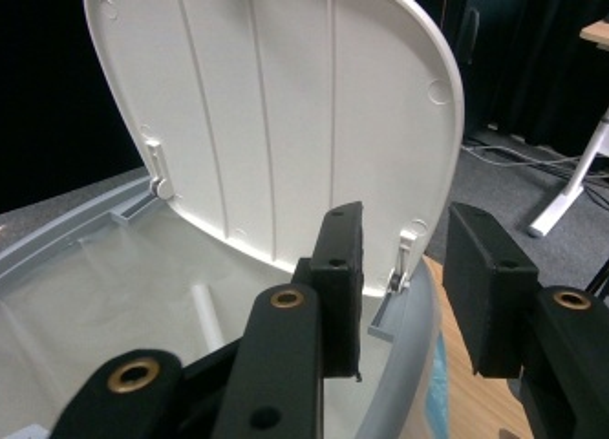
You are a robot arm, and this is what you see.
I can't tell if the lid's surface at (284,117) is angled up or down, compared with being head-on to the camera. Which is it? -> down
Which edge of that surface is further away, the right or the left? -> left
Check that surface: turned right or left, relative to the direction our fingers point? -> left
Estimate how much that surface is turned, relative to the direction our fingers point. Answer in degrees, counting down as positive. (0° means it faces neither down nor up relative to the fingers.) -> 23
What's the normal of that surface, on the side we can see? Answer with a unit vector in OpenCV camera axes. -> x=-0.51, y=0.59, z=-0.63
